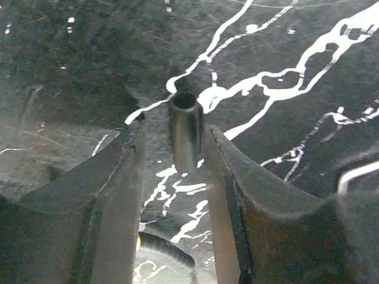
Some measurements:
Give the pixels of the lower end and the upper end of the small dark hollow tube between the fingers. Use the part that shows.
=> 188,172 and 184,92
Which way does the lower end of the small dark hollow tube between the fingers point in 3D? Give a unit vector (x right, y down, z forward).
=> [0.02, 0.61, 0.79]
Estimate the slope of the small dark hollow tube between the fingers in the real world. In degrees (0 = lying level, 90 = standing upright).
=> 0°
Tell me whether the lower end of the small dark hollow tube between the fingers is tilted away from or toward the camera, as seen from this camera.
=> Away
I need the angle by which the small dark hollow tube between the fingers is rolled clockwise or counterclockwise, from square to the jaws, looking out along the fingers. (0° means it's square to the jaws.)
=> 3° counterclockwise
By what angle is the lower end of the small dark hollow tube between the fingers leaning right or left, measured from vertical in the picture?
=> 3° right
